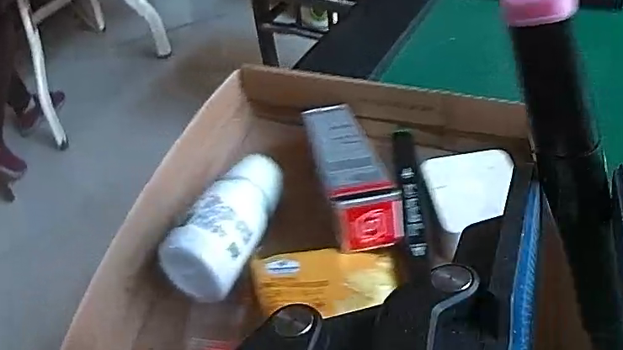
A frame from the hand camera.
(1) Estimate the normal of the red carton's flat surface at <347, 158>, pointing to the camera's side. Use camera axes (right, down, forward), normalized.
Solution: (-0.10, -0.83, -0.55)
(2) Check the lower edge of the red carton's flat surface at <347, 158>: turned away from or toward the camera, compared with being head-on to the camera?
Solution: toward
